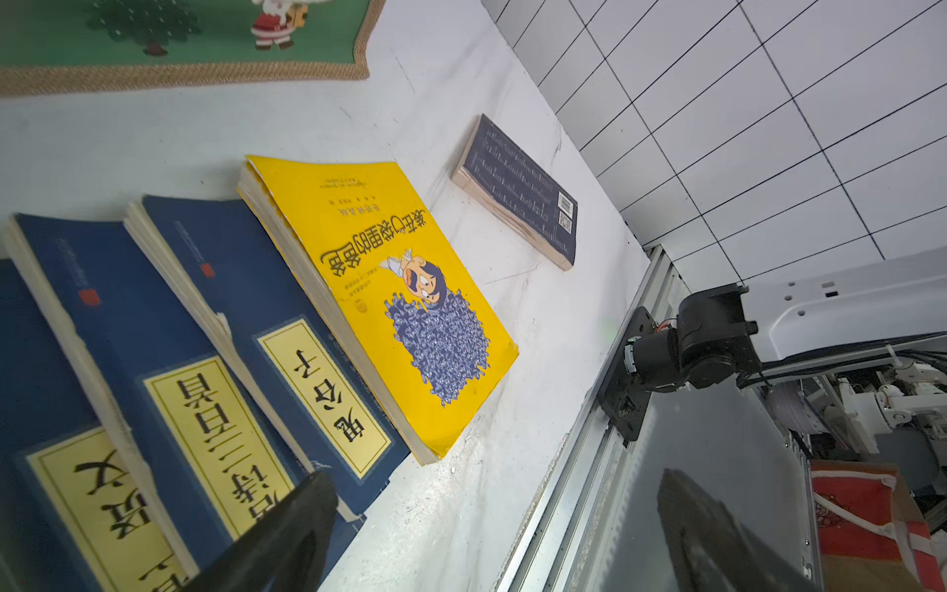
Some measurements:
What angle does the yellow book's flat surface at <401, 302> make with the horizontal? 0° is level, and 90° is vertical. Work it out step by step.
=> Normal (right, down, forward): (0.69, -0.43, -0.58)
Up: (0.55, -0.36, -0.76)
Result: 13°.
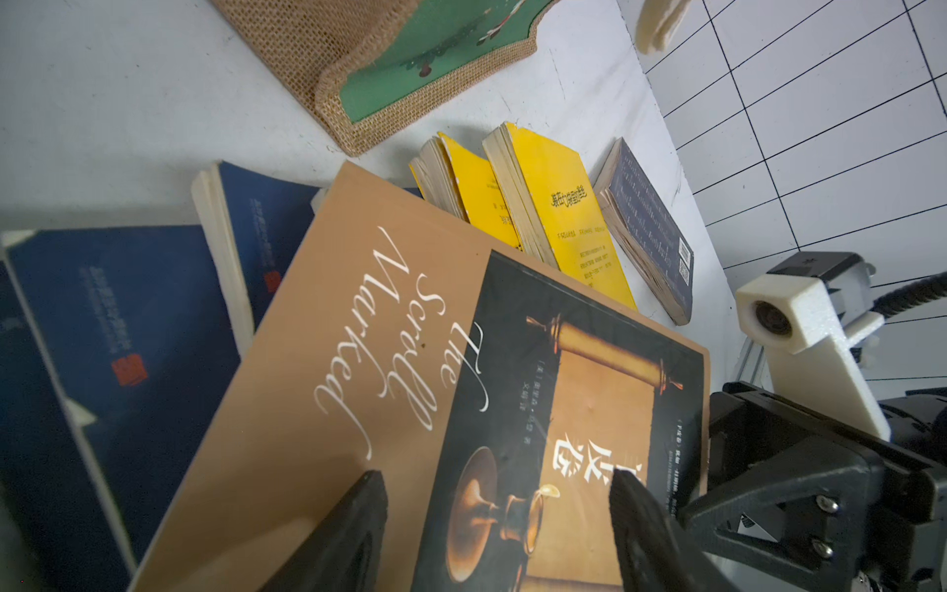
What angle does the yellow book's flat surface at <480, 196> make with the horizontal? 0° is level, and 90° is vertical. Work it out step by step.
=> Normal (right, down, forward): (0.78, -0.27, -0.56)
Up: (0.57, -0.25, -0.78)
Result: 17°.
